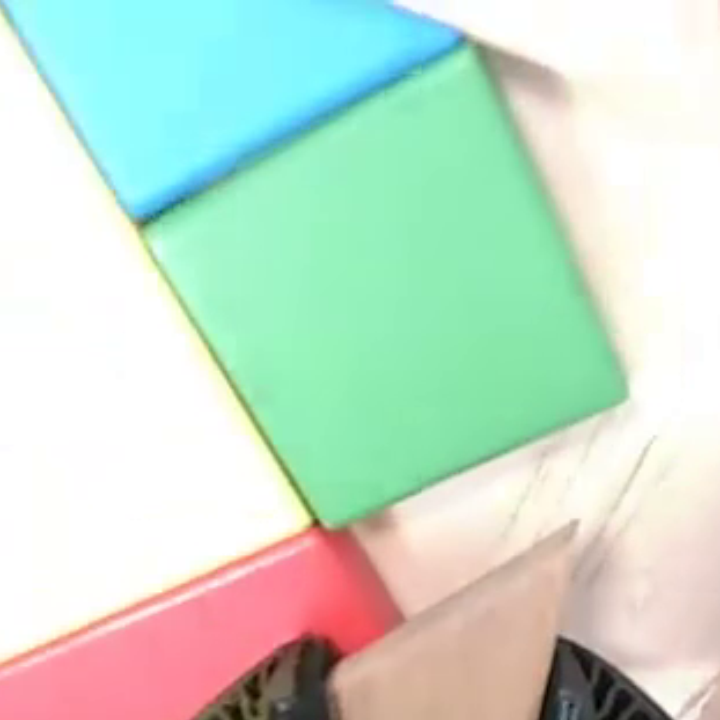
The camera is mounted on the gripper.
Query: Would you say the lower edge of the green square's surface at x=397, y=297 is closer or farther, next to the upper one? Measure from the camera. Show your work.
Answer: Normal (right, down, forward): [-0.14, 0.31, -0.94]
Result: Farther
